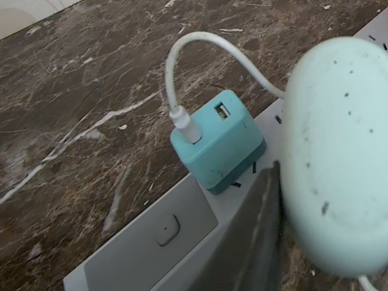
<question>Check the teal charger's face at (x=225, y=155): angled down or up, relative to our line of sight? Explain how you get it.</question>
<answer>Normal (right, down, forward): [0.42, 0.66, -0.63]
Result: down</answer>
